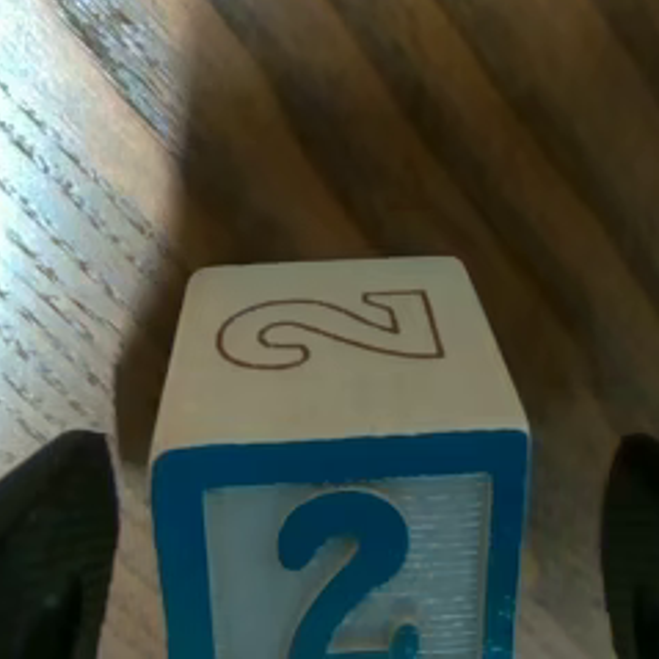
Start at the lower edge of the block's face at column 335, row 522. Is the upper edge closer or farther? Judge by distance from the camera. Closer
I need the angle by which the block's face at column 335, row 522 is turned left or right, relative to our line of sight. 3° right
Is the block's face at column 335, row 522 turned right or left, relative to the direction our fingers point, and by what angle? 3° right
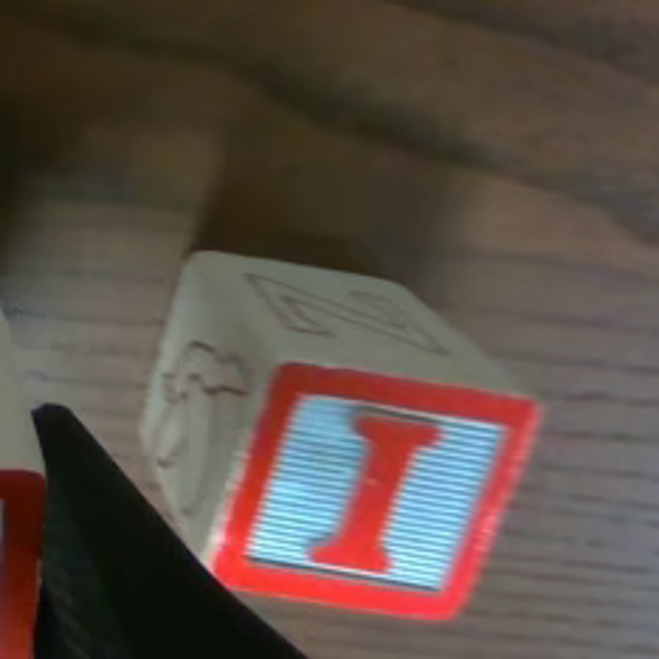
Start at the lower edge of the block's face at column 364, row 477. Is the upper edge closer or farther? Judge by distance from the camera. Closer
